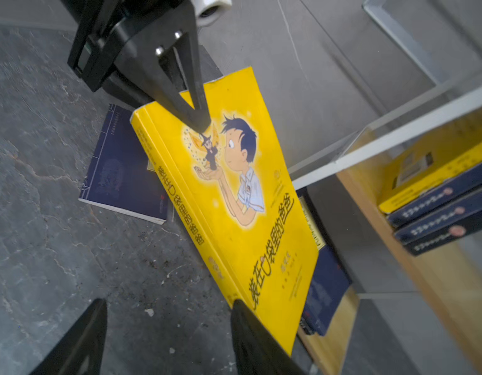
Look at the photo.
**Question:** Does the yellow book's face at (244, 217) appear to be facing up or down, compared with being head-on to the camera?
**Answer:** up

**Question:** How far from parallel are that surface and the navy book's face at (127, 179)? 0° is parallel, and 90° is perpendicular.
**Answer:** 18°

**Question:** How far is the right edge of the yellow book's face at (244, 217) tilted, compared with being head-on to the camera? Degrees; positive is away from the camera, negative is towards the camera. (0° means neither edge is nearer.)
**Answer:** 55

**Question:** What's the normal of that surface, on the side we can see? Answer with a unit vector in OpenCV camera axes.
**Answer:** x=0.80, y=-0.20, z=-0.57

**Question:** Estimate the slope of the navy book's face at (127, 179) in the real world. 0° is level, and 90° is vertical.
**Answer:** 5°

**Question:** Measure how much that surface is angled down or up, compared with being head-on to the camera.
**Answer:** up by 30°

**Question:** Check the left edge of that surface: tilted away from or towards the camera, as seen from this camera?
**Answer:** towards the camera

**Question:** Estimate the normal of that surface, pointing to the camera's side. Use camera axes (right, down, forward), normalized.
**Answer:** x=0.62, y=-0.46, z=-0.64

